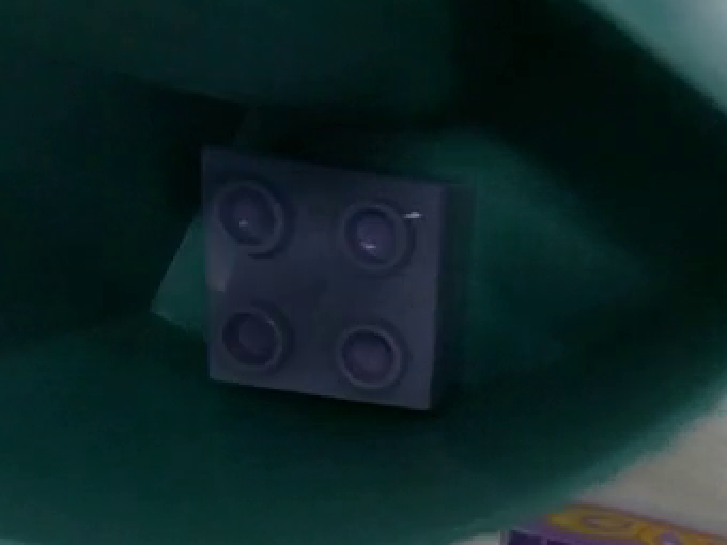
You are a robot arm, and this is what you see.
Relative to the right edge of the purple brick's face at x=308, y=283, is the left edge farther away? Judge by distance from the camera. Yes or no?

Yes

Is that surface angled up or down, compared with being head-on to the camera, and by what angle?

Down by 3 degrees

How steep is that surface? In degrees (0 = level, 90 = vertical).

4 degrees

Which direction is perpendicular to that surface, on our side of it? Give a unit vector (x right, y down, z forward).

(-0.28, 0.04, -0.96)

